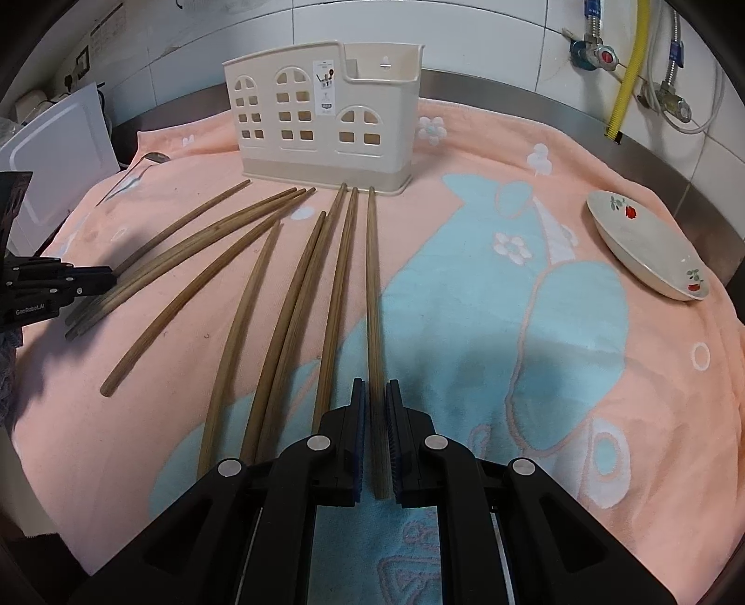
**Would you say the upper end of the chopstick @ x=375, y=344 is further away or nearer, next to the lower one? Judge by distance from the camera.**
further away

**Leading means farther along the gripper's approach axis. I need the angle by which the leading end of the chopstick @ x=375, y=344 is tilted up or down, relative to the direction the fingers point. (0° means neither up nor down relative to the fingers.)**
up by 37 deg

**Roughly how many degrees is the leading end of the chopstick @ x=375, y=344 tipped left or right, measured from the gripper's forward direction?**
left by 2 deg

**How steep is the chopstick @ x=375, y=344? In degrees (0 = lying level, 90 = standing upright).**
1 deg

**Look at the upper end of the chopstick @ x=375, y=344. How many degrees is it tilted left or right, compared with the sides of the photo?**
left by 2 deg

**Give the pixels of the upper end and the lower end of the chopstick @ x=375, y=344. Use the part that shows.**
x=369, y=187 and x=379, y=499

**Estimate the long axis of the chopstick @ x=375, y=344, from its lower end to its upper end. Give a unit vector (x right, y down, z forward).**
x=-0.02, y=-0.75, z=0.66

